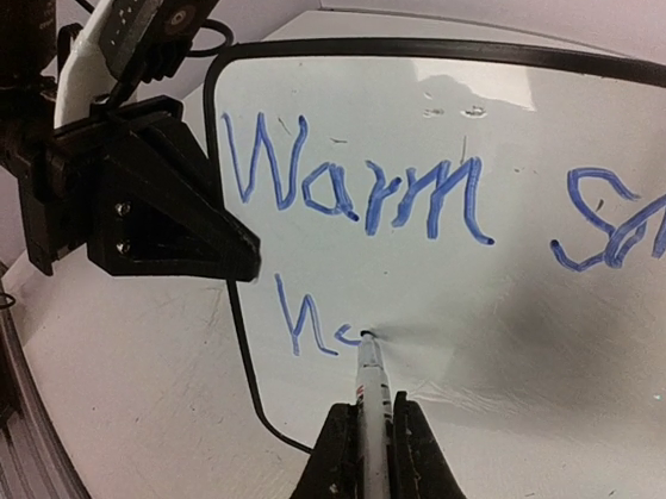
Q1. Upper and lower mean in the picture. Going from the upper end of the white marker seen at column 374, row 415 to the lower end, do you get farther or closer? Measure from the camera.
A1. closer

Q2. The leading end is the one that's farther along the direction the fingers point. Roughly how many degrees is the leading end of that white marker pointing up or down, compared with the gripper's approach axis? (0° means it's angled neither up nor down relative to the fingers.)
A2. down by 17°

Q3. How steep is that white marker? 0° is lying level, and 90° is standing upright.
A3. 39°

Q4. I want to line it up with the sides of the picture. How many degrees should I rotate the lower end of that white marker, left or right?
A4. turn it left by 2°

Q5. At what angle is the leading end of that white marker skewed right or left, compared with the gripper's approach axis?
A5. left by 1°

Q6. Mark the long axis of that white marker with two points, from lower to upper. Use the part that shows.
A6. column 377, row 498 and column 370, row 331

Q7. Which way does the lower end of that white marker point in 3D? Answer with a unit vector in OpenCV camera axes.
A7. x=-0.07, y=0.23, z=-0.97

